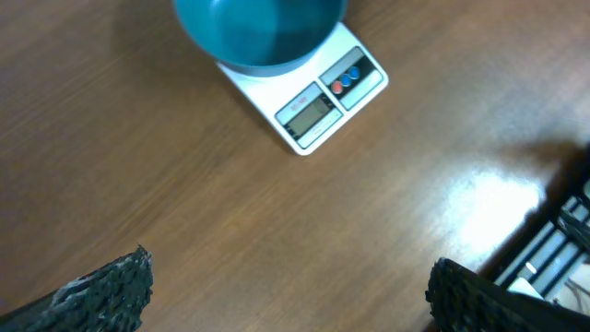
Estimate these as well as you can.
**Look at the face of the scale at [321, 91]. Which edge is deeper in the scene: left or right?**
the right edge

